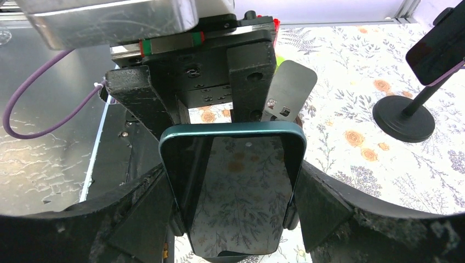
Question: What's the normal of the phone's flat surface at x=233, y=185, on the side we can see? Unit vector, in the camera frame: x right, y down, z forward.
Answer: [0.01, 0.58, -0.81]

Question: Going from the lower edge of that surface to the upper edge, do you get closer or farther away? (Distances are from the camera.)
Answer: Closer

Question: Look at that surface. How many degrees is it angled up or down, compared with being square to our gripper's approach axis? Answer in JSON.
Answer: {"direction": "up", "degrees": 14}

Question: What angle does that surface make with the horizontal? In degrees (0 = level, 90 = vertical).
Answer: 71 deg

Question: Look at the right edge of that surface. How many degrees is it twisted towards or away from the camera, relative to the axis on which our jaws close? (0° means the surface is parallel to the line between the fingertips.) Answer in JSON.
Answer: {"direction": "away", "degrees": 1}

